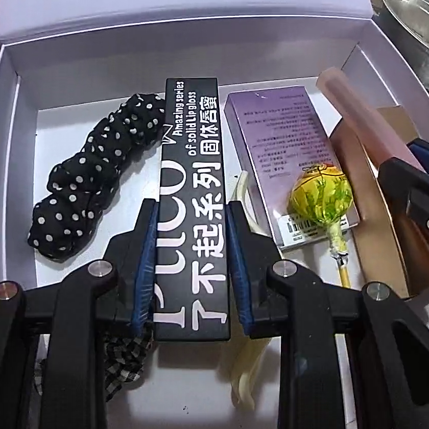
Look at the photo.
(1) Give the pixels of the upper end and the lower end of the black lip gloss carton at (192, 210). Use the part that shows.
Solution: (195, 77) and (188, 342)
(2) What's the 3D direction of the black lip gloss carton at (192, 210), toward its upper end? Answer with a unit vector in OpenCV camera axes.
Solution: [-0.01, -0.93, 0.37]
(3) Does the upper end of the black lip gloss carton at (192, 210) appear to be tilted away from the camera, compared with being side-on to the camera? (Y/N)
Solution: Y
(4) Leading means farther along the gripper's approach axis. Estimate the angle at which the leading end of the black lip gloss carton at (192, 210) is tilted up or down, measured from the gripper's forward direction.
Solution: 37 deg up
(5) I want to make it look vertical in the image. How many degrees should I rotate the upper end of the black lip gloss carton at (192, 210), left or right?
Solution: turn it 1 deg left
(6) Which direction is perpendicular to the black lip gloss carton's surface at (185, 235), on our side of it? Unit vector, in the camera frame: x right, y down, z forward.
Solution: [0.10, -0.38, -0.92]
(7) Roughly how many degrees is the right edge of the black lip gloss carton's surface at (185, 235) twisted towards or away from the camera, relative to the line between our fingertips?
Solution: 1 deg away
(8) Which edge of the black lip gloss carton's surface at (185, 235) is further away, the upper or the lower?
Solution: upper
